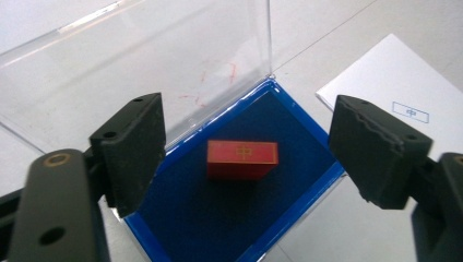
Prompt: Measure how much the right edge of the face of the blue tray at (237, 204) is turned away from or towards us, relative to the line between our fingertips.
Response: away by 4 degrees

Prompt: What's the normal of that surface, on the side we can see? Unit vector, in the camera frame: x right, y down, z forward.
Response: [0.08, -0.37, -0.93]

